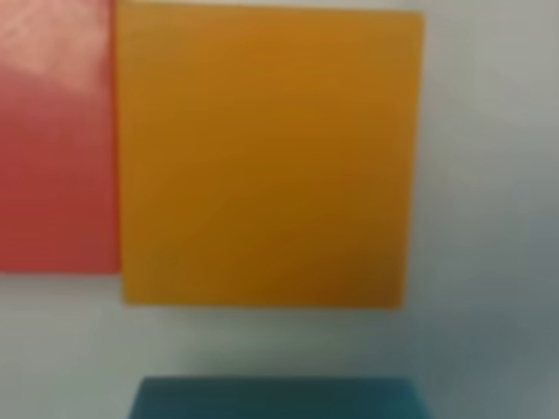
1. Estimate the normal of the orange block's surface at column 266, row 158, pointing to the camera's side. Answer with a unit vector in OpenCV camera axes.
[0.13, 0.10, -0.99]
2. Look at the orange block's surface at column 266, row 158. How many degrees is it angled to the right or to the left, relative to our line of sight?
Right by 7°
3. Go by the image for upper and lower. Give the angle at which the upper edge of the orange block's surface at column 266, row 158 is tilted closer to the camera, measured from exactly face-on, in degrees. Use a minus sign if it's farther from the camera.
2
